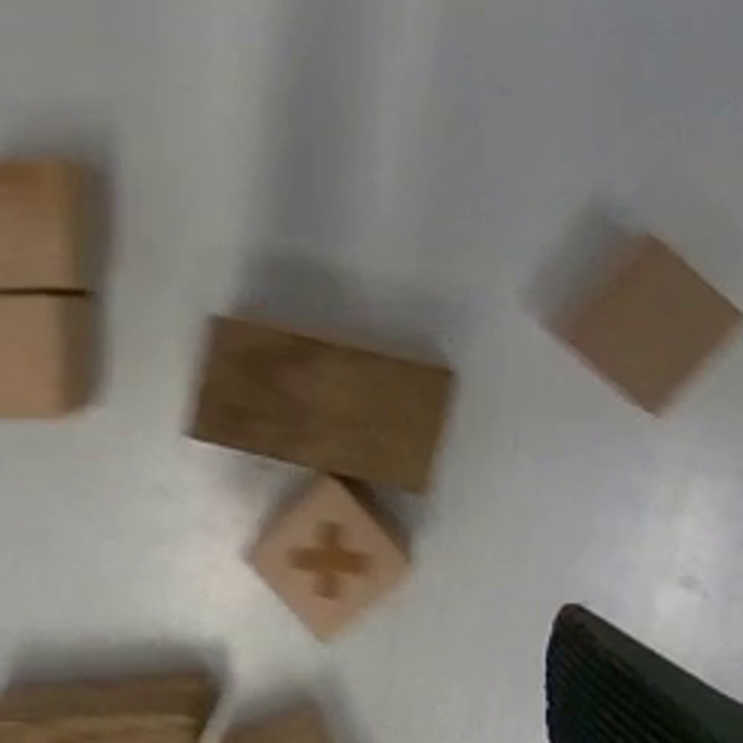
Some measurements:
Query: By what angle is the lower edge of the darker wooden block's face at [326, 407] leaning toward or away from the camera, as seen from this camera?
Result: Away by 5 degrees
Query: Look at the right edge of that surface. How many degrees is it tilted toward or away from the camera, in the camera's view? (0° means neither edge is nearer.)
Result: Toward by 4 degrees
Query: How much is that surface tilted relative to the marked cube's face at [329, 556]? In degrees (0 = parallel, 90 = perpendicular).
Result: 2 degrees
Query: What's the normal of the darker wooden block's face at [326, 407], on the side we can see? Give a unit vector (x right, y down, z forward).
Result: [-0.03, 0.06, -1.00]
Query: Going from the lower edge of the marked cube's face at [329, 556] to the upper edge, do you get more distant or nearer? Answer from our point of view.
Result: Nearer
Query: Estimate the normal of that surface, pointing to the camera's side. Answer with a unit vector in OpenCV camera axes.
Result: [-0.04, 0.09, -1.00]
